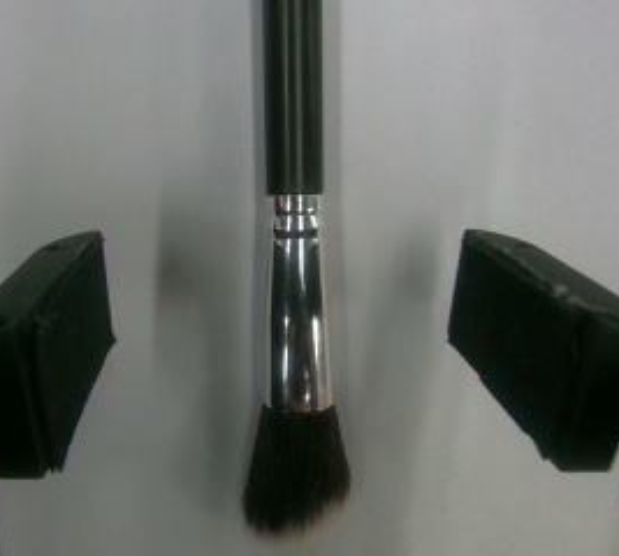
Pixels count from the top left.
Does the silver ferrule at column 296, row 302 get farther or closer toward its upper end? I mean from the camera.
closer
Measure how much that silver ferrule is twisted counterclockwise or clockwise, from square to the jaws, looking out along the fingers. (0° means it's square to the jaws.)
4 degrees CCW
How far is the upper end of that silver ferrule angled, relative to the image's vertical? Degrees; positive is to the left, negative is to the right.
3
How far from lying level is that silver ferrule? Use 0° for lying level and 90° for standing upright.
4 degrees
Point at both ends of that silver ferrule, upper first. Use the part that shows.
column 291, row 195 and column 301, row 411
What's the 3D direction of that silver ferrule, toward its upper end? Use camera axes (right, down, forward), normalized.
x=-0.04, y=-0.99, z=-0.10
